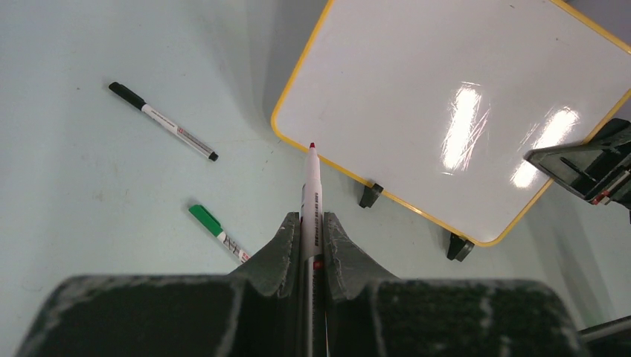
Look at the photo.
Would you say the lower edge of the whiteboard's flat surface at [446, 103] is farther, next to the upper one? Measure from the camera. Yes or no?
yes
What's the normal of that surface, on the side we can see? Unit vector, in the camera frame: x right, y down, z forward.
(-0.06, 0.35, -0.94)
